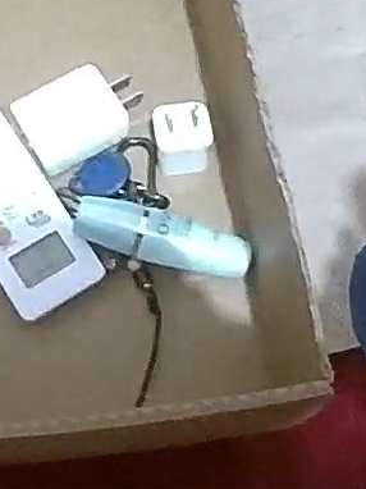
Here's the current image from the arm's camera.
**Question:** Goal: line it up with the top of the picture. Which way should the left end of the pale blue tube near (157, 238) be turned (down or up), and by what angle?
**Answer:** turn it down by 16 deg

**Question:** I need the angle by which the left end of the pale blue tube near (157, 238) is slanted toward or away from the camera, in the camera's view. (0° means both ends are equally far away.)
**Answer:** toward by 4 deg

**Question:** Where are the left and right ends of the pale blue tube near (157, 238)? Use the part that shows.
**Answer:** (63, 210) and (251, 263)

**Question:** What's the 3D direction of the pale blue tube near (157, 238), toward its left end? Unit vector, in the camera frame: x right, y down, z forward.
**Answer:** (-0.95, -0.28, -0.10)

